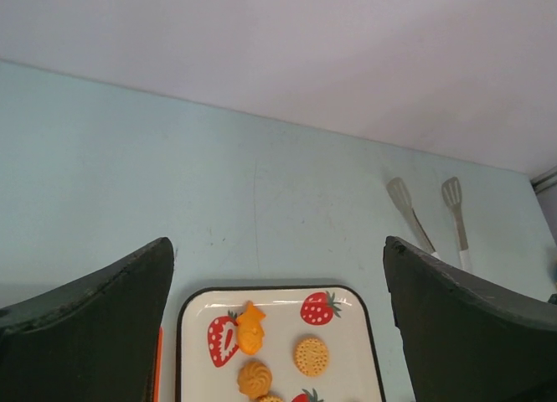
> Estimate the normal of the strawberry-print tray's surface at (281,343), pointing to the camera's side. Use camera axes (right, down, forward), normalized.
x=0.34, y=-0.44, z=-0.83
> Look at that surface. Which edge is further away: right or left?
right
